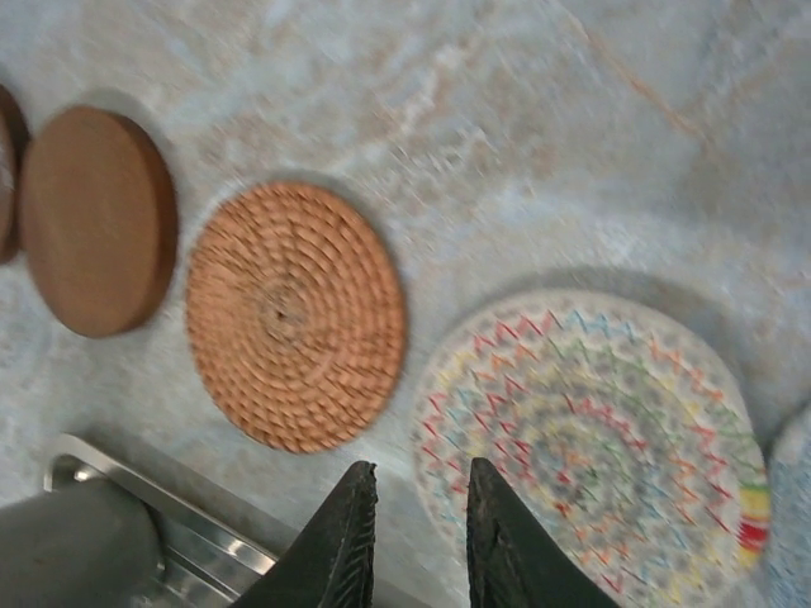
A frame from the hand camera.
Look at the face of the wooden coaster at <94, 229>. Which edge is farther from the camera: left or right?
the left edge
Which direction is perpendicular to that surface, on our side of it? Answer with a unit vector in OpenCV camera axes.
[-0.44, 0.11, -0.89]
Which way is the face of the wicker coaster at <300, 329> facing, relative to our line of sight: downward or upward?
downward
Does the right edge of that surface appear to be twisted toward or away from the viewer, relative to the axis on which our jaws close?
toward the viewer
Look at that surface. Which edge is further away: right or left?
the left edge
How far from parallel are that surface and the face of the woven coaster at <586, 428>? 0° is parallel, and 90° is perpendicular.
2 deg
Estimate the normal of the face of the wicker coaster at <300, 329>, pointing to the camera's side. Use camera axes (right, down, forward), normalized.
[-0.44, 0.11, -0.89]
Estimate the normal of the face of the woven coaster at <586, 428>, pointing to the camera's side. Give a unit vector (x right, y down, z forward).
[-0.46, 0.11, -0.88]
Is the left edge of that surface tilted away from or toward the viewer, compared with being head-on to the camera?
away from the viewer
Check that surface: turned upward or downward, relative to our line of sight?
downward
